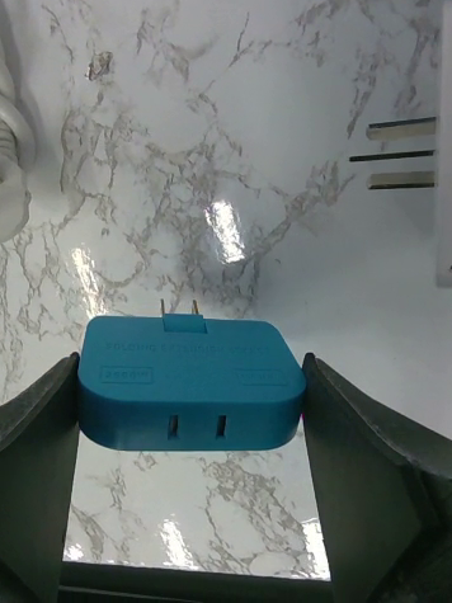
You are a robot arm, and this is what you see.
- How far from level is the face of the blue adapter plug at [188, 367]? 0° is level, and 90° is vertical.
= 82°
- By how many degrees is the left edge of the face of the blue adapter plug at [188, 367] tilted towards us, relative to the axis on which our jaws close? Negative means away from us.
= 5
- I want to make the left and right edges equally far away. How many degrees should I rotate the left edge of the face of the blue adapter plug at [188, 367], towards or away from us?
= Turn it away from us by 7°
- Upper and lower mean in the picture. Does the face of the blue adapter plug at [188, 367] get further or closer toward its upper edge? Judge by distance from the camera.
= Further
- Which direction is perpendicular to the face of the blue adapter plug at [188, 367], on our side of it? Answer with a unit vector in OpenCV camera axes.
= x=0.11, y=-0.88, z=-0.47
